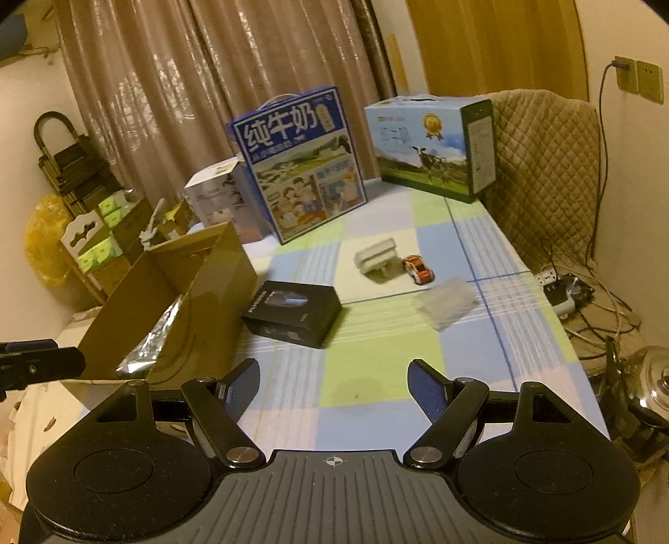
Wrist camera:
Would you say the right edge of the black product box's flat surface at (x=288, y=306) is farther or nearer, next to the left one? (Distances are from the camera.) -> nearer
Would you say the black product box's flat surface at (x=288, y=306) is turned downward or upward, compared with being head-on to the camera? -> upward
